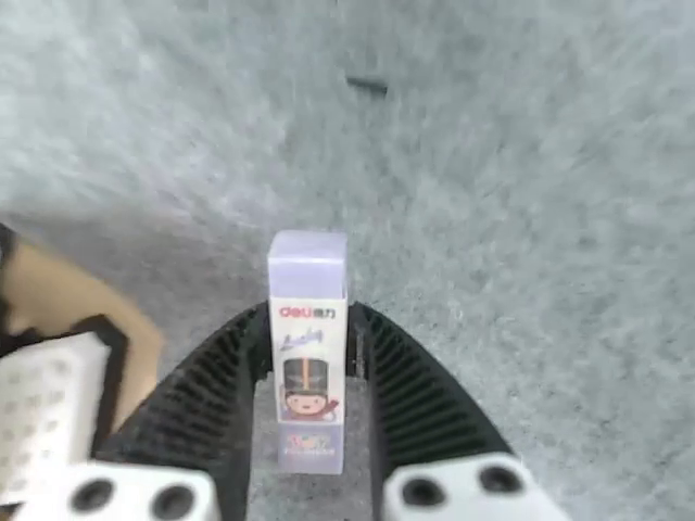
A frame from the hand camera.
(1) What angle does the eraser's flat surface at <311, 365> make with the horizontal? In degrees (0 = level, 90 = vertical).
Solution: 12°.
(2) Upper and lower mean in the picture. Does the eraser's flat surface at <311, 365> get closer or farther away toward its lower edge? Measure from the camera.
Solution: Farther away.
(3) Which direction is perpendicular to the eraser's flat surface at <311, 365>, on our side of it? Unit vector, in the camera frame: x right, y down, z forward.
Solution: (0.00, 0.40, -0.92)
